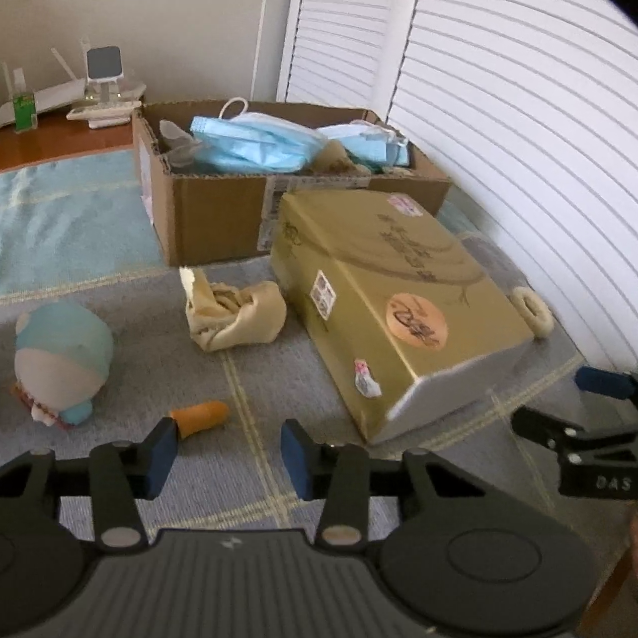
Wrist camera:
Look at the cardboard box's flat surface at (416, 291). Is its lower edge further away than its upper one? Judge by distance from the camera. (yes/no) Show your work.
Normal (right, down, forward): x=0.24, y=-0.65, z=-0.72
Result: no
